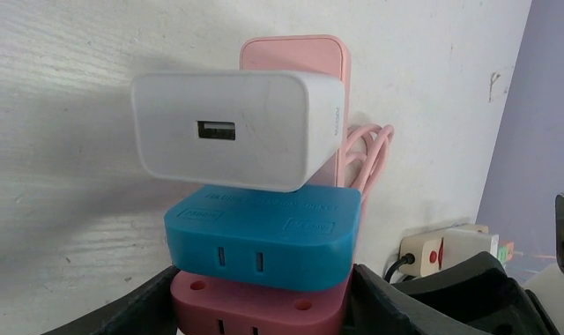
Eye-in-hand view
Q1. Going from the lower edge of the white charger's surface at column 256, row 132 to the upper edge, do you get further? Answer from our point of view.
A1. no

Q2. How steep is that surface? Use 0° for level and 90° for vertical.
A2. 55 degrees

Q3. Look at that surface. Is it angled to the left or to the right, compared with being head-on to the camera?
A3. left

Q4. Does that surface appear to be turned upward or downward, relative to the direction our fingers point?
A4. up

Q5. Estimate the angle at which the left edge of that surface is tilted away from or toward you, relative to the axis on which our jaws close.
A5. 12 degrees away

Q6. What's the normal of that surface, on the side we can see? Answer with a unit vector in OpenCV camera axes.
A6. (-0.20, 0.26, -0.94)

